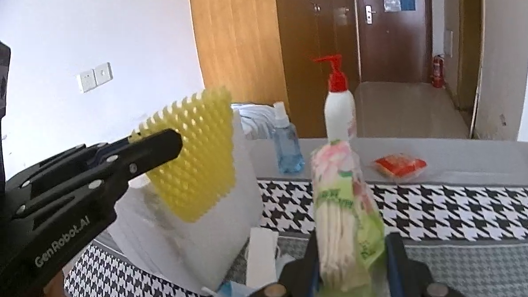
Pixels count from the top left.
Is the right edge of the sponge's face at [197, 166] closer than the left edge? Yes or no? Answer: No.
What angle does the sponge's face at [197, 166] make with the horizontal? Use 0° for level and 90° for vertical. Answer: 77°.
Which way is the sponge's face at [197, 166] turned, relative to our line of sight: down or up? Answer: Down.
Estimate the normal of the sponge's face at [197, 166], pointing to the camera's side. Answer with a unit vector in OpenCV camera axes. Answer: [0.60, 0.42, -0.69]
